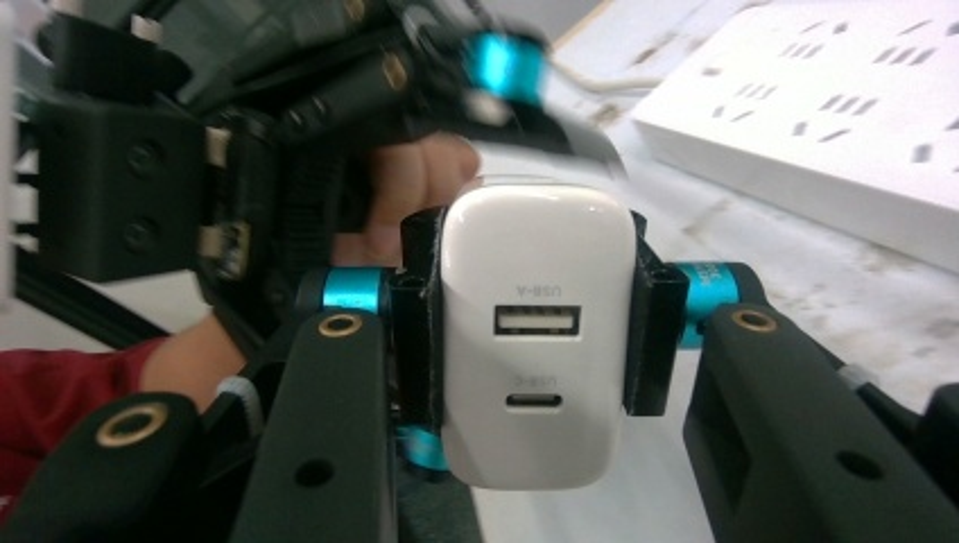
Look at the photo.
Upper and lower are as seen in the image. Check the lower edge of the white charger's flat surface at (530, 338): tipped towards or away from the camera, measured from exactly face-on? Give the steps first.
Normal (right, down, forward): [-0.03, 0.21, -0.98]
Result: away
